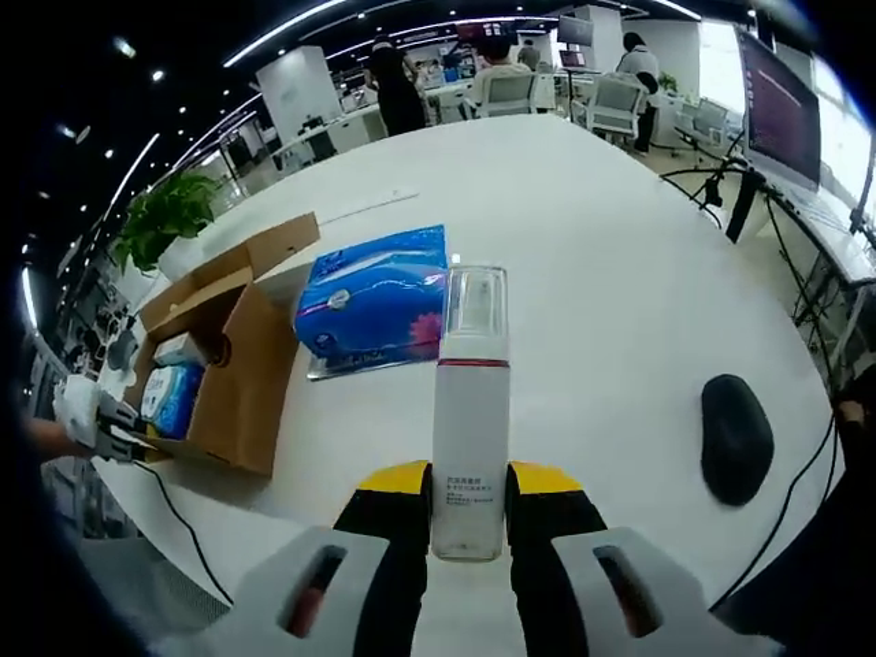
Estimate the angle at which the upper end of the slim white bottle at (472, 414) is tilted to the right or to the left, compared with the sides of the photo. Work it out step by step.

Ends: upper (478, 266); lower (463, 560)
Result: 3 degrees right.

